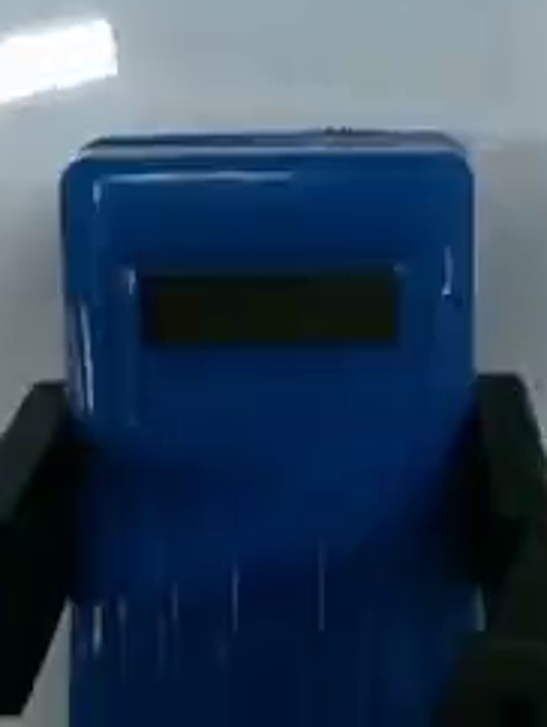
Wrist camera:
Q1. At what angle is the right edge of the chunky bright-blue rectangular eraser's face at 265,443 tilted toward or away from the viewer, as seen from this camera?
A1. Toward the viewer by 2°

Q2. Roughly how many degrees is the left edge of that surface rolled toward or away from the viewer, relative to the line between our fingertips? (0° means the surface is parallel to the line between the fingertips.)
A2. Toward the viewer by 2°

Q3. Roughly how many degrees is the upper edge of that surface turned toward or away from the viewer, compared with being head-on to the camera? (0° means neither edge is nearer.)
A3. Toward the viewer by 21°

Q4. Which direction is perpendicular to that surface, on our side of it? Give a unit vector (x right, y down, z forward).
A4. [-0.03, 0.29, -0.96]

